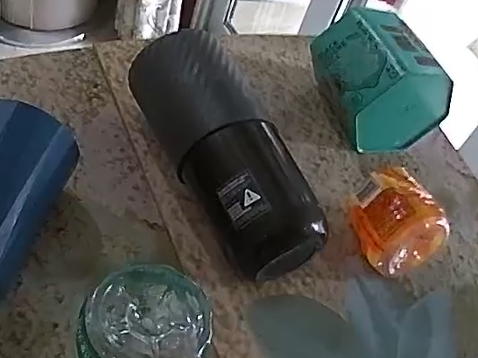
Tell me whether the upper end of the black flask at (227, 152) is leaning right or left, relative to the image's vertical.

left

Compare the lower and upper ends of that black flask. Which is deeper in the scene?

upper

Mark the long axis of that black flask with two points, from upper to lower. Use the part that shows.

(159, 37) and (291, 270)

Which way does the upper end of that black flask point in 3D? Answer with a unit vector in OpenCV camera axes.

[-0.44, -0.80, 0.41]

